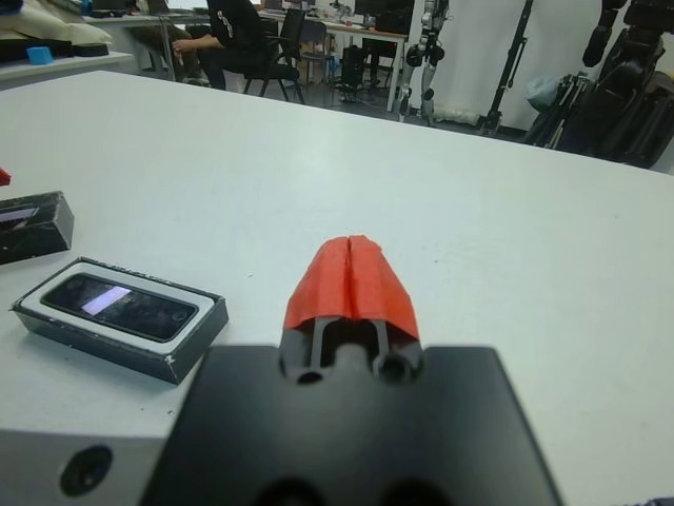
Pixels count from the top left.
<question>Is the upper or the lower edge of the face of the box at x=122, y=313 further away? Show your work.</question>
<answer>Normal (right, down, forward): (0.06, -0.80, -0.60)
Result: the upper edge</answer>
